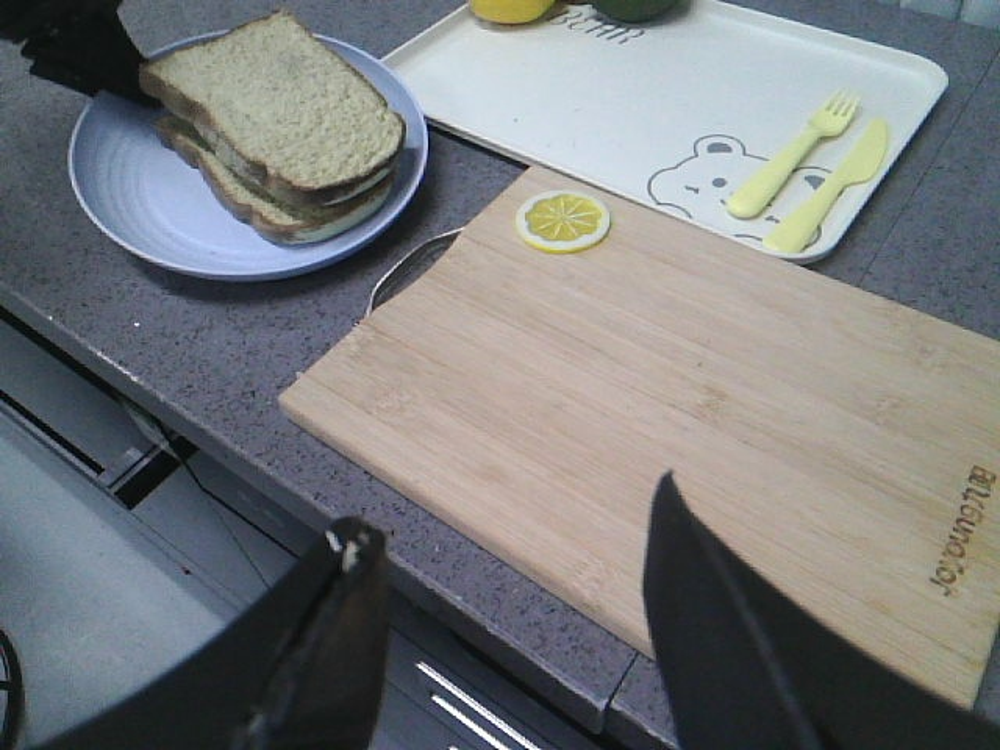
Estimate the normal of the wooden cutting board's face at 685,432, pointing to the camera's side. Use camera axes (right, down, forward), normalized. [-0.05, -0.63, -0.78]
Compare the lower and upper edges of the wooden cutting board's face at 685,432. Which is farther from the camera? Upper.
